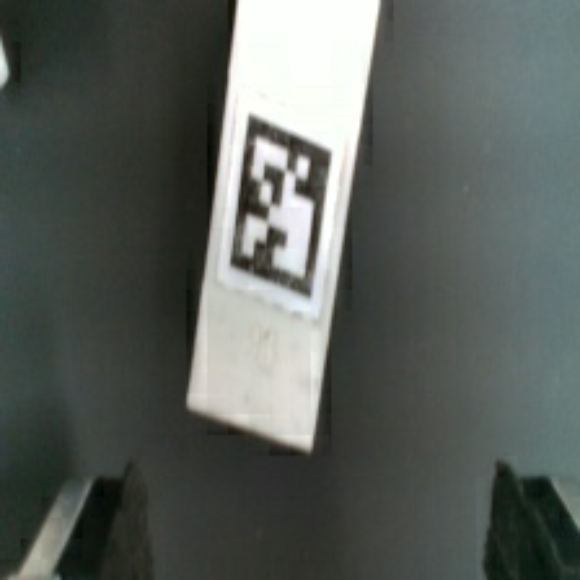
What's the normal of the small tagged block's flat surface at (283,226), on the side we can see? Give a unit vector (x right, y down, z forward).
x=0.07, y=0.14, z=-0.99

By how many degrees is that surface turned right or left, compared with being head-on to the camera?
3 degrees right

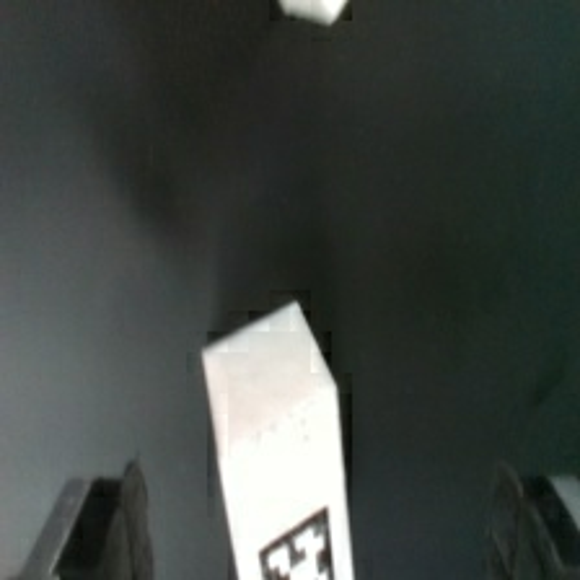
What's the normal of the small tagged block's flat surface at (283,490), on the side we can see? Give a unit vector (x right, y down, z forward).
x=0.31, y=0.38, z=-0.87

